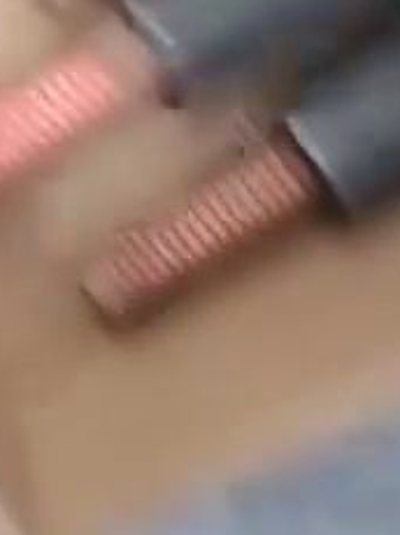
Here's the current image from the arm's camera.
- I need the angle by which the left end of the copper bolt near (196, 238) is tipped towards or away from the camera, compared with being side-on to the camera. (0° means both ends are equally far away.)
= 4 degrees away from the camera.
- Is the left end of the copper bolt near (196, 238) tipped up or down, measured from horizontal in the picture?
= Down.
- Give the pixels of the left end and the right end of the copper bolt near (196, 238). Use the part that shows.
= (94, 307) and (307, 162)
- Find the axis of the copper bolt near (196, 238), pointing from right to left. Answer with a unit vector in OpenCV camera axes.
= [-0.83, 0.56, 0.08]
